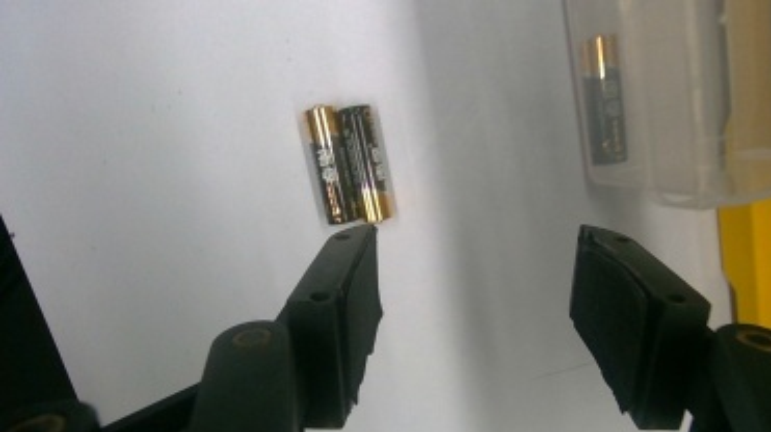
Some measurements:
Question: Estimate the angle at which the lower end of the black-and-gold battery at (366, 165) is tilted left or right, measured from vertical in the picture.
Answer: Right by 12 degrees

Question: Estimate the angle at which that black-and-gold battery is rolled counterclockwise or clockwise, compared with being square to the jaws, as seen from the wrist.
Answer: Counterclockwise by 11 degrees

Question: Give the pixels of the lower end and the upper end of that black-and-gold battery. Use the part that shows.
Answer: (379, 221) and (354, 106)

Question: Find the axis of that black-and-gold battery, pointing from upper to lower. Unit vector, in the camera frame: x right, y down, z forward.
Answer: x=0.21, y=0.97, z=0.14

